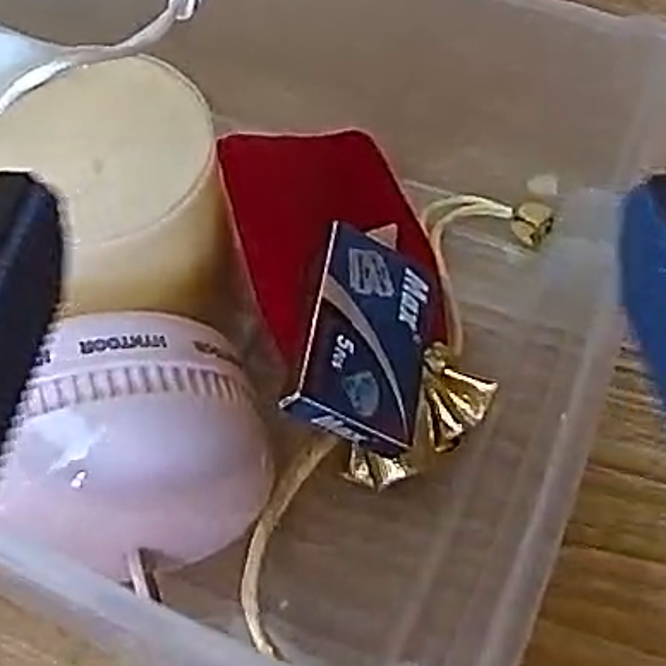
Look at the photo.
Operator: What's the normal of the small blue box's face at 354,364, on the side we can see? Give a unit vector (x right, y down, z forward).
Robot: [0.69, -0.29, -0.66]
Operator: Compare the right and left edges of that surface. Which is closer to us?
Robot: the left edge
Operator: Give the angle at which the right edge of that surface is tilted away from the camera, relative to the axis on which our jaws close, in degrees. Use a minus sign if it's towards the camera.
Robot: 44
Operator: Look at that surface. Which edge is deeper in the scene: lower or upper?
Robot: the upper edge
